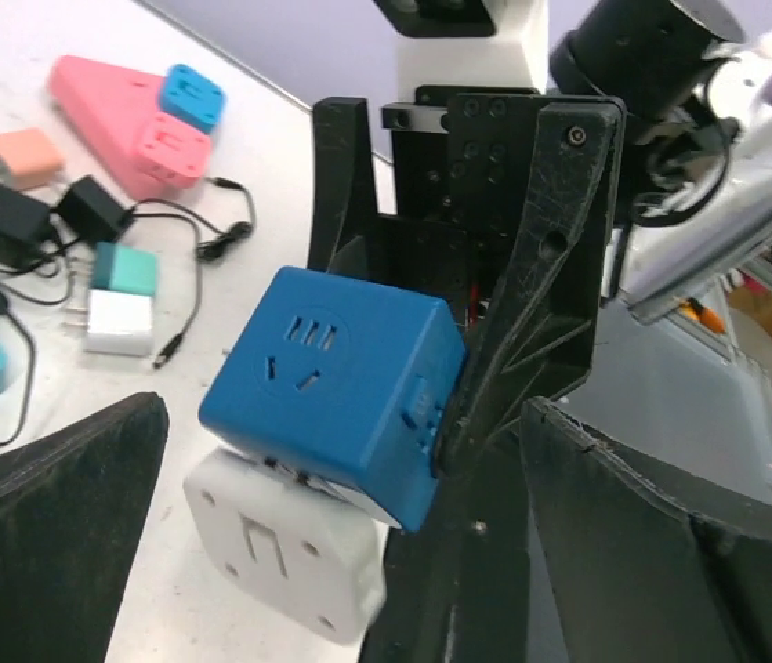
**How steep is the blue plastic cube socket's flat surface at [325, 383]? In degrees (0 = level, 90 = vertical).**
48°

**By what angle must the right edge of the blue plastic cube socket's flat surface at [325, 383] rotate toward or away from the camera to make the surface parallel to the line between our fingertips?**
turn it 19° away from the camera

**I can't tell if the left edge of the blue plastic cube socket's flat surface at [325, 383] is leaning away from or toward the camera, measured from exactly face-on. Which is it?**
away

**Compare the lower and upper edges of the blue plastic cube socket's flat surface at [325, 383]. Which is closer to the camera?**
lower

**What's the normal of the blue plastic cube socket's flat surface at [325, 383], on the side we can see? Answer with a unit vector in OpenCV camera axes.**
[-0.30, -0.50, -0.81]

